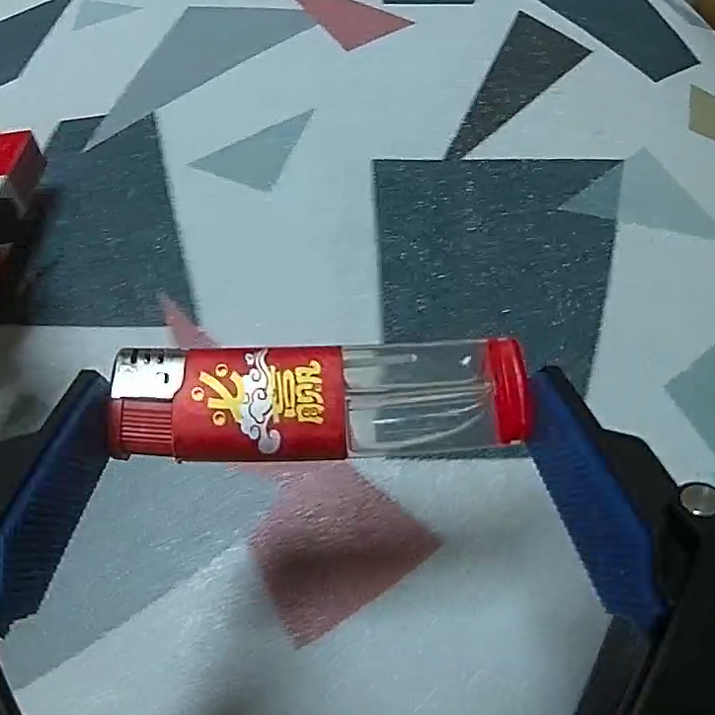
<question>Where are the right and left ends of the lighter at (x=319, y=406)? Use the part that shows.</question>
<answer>(x=532, y=390) and (x=106, y=406)</answer>
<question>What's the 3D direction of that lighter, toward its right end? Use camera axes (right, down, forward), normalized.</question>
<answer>x=0.99, y=-0.04, z=0.11</answer>
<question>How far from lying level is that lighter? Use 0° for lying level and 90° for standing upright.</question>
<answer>7°</answer>
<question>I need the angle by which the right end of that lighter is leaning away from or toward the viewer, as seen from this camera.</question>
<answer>3° away</answer>
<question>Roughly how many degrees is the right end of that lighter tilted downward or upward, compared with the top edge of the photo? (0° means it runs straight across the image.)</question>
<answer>2° up</answer>
